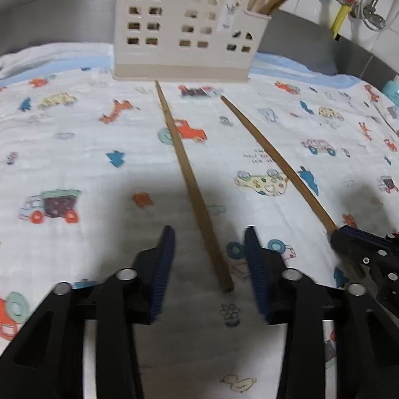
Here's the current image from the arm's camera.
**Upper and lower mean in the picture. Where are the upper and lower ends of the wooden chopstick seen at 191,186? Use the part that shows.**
157,79 and 229,291

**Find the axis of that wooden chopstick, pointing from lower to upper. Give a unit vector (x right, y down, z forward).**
[-0.29, -0.84, 0.46]

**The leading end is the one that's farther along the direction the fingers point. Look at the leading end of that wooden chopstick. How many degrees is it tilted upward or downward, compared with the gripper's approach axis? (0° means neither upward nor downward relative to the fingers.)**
Upward by 40°.

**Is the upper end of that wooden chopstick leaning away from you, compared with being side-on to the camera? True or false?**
True.

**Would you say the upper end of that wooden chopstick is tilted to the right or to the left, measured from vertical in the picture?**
To the left.

